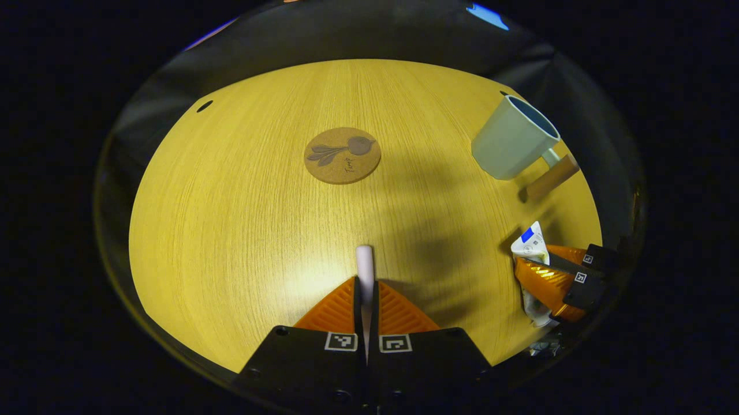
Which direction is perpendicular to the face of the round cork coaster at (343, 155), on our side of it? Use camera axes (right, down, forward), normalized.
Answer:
[0.03, -0.37, -0.93]
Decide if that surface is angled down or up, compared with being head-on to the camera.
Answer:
up
